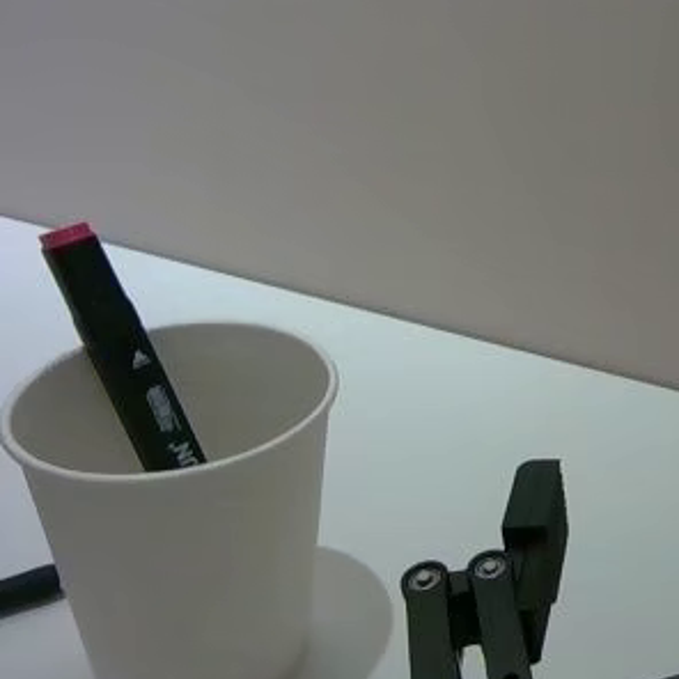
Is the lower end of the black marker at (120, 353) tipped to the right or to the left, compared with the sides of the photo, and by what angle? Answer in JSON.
{"direction": "right", "degrees": 26}
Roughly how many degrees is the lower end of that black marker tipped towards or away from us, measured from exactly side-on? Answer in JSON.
{"direction": "away", "degrees": 3}
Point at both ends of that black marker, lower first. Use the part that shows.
(179, 472) and (59, 230)
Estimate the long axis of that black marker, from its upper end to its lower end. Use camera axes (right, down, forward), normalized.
[0.40, 0.91, 0.12]
